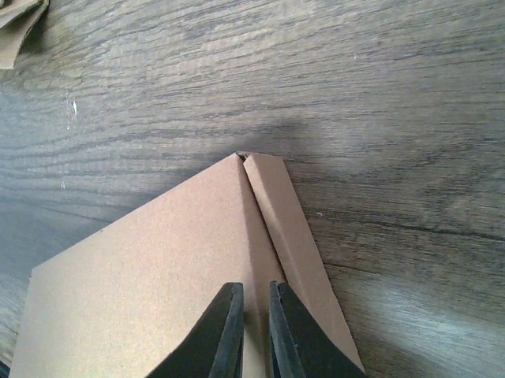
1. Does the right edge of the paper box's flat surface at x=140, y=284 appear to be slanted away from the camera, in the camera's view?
nope
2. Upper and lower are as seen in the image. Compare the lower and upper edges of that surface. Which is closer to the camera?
the lower edge
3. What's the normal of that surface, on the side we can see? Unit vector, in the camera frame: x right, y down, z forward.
[-0.62, -0.27, -0.74]
